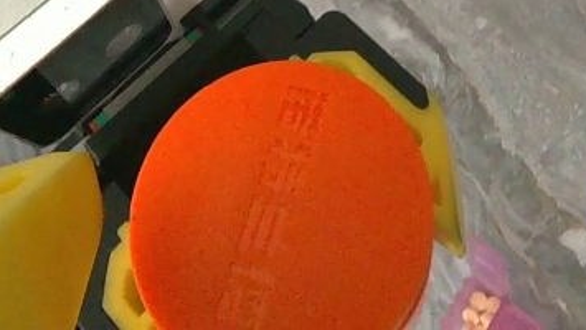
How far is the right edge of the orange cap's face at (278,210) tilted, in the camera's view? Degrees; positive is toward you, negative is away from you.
6
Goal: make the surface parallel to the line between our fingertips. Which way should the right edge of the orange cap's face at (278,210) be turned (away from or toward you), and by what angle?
0 deg
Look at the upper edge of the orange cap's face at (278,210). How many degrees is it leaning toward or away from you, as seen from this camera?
7 deg away
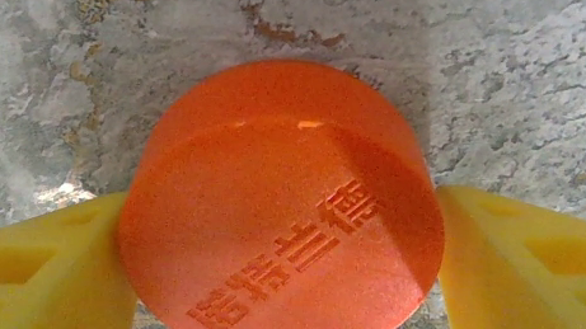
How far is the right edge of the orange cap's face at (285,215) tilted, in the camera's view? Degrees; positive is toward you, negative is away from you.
0
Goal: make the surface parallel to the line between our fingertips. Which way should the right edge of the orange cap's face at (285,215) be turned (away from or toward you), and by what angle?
0 deg
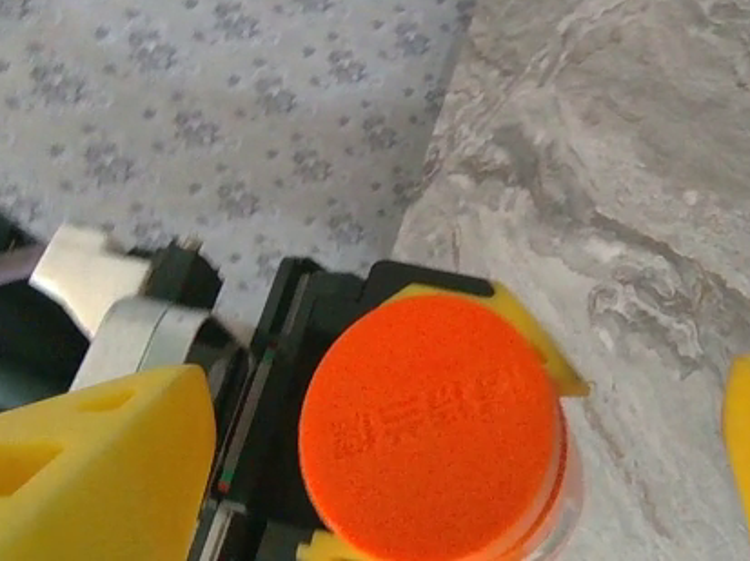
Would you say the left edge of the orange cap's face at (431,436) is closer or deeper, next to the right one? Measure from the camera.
Deeper
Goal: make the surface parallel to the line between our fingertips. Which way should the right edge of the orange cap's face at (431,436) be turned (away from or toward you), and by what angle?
Turn it 7 deg away from me
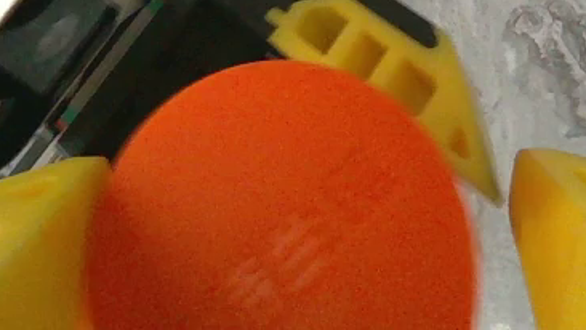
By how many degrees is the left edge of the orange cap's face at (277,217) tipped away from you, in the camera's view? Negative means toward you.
8
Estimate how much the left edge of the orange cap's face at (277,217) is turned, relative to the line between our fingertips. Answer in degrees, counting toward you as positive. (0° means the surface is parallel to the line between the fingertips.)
-4
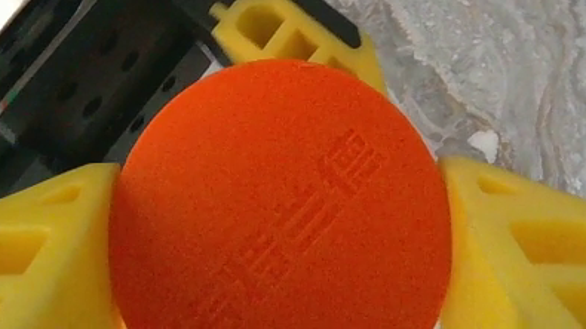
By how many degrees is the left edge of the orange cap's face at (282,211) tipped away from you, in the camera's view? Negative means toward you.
-2
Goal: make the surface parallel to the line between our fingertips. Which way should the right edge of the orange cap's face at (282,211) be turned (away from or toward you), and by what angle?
Turn it 2 deg toward me
